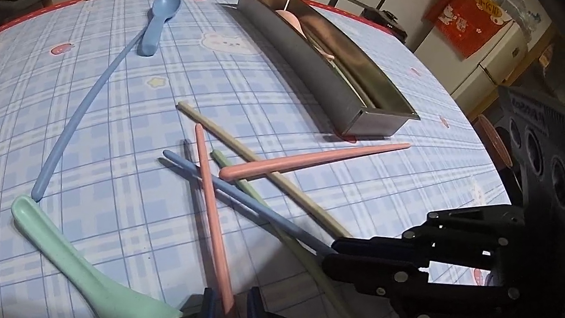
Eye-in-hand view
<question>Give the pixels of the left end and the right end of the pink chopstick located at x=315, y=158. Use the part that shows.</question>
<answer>x=219, y=176 and x=410, y=146</answer>
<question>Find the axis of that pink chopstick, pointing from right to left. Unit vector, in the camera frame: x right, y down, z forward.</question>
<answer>(-0.81, 0.15, -0.57)</answer>
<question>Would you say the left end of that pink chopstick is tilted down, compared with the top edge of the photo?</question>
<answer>yep</answer>
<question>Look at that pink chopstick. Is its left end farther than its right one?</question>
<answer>nope</answer>
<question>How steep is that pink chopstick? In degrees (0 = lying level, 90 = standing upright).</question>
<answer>2 degrees</answer>
